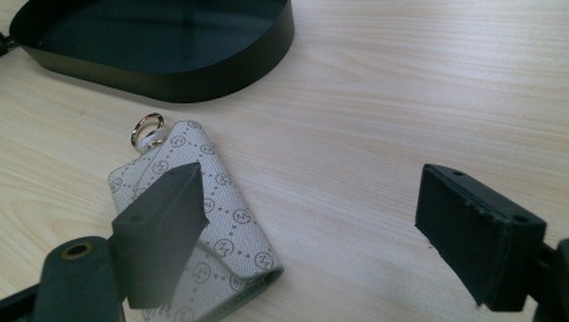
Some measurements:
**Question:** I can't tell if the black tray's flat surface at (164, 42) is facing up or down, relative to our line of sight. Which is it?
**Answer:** Up.

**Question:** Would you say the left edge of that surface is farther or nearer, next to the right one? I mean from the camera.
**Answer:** Farther.

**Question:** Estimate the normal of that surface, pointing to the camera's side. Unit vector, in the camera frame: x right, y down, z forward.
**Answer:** x=-0.18, y=-0.52, z=-0.83

